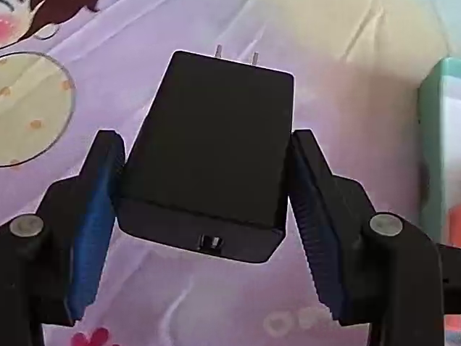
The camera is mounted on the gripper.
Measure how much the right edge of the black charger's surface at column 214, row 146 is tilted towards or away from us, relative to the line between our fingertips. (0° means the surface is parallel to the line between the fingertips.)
6° away.
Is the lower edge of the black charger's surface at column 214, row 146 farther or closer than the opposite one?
Closer.
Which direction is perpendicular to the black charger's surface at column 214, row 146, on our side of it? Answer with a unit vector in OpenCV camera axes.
x=0.18, y=-0.45, z=-0.88
